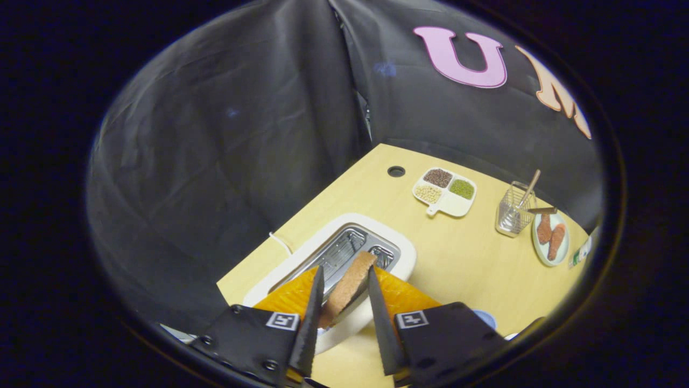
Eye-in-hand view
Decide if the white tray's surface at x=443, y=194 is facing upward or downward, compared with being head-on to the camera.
up
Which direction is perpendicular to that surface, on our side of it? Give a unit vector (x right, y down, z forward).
[-0.20, -0.66, -0.72]
